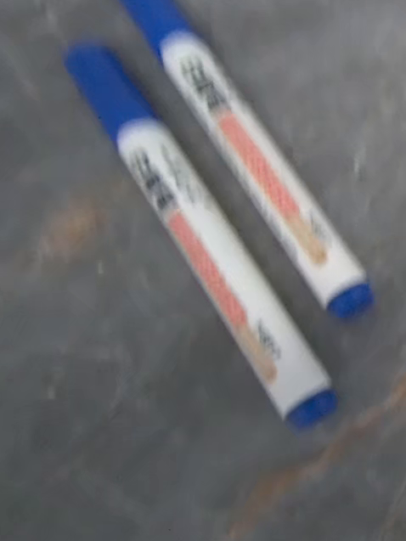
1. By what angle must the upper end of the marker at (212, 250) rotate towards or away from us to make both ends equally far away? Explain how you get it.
Ends: upper (78, 44); lower (322, 420)
Axis, lower to upper (right, down, forward): x=-0.43, y=-0.78, z=0.46
Result: turn it 30 degrees towards us
